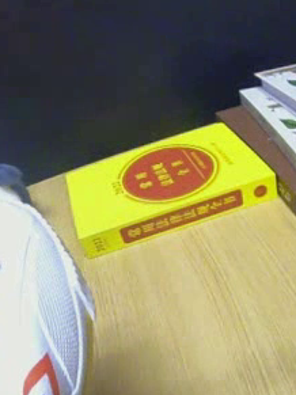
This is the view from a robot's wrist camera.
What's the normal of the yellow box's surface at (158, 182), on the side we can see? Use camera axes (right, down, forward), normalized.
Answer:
x=-0.23, y=-0.78, z=-0.58
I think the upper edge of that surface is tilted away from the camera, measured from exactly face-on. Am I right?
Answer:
yes
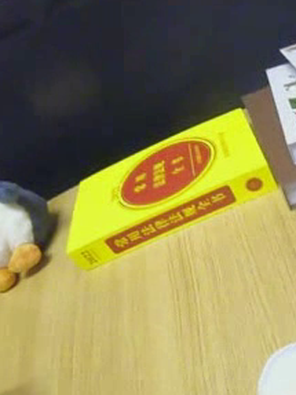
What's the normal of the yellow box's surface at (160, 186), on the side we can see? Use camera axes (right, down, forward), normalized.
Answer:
x=-0.48, y=-0.72, z=-0.51
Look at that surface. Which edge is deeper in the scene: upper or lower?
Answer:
the upper edge
